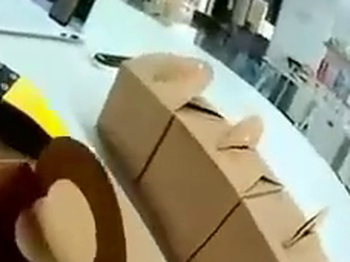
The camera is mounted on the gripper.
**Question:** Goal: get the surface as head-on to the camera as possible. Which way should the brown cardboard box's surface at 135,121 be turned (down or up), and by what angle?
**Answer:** Turn it 4° down

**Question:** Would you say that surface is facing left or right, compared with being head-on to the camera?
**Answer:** Left

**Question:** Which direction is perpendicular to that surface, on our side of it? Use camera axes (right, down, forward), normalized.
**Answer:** (-0.66, -0.03, -0.75)

